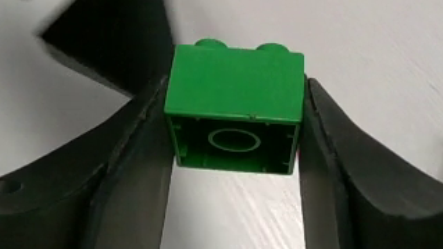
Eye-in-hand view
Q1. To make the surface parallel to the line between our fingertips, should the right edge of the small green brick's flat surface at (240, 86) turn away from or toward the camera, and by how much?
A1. 0 degrees

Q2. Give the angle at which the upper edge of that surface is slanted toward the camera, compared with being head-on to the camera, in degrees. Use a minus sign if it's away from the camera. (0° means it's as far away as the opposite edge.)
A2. -33

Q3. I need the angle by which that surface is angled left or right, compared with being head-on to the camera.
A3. Left by 2 degrees

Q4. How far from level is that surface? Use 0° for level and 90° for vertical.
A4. 8 degrees

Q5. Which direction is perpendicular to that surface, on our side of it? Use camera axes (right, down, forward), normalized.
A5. x=-0.05, y=-0.49, z=-0.87

